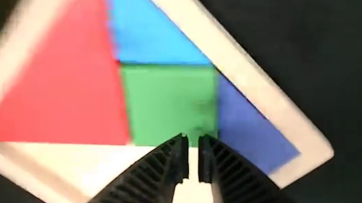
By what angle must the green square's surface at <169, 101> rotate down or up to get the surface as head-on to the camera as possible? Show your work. Normal (right, down, forward): [-0.10, 0.50, -0.86]
Result: turn it up by 30 degrees
